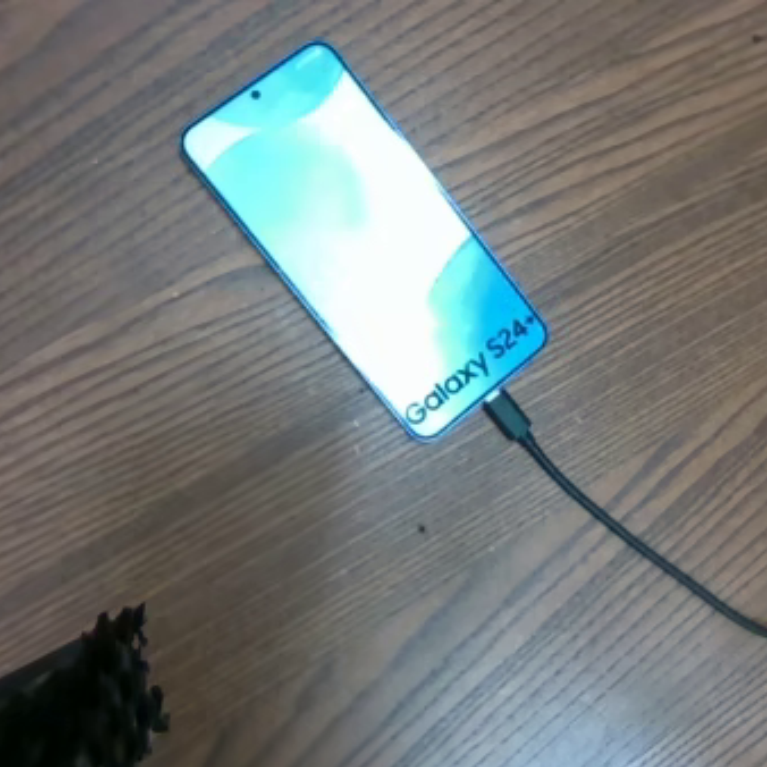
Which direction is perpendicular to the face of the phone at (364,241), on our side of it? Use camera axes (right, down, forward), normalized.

[0.07, 0.00, -1.00]

